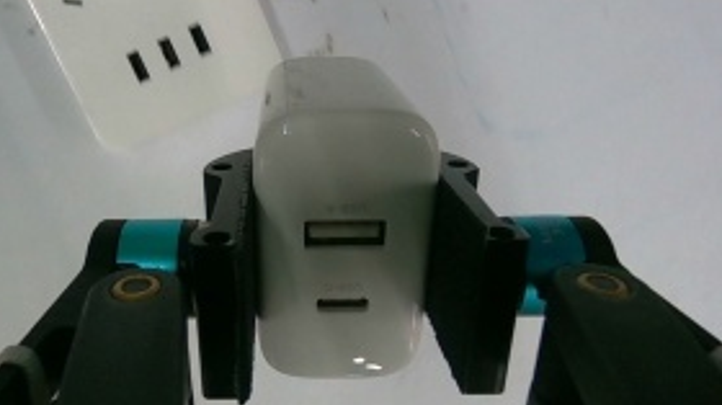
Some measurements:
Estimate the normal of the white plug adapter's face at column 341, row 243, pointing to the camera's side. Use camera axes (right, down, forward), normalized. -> (0.13, 0.34, -0.93)
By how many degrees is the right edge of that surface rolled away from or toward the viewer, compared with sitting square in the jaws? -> 1° toward
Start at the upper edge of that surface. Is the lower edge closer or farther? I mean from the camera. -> Farther
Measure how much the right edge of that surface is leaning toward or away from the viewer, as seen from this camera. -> 6° away
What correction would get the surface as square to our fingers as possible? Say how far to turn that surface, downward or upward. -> Turn it 2° up
